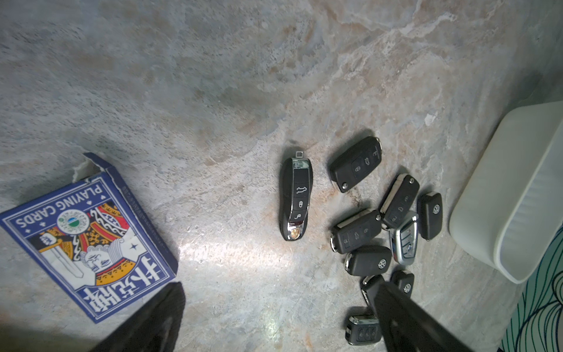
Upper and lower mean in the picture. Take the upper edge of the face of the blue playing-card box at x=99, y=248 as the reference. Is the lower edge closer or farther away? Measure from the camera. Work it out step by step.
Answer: Normal (right, down, forward): [0.39, 0.19, -0.90]
Result: farther away
